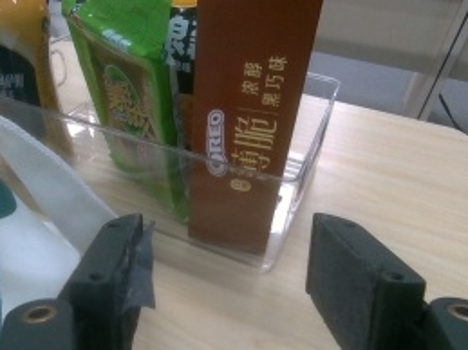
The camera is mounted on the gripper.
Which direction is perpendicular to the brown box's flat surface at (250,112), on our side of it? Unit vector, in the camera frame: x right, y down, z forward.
[-0.21, 0.55, -0.81]
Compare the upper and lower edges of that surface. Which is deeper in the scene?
lower
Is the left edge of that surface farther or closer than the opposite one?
farther
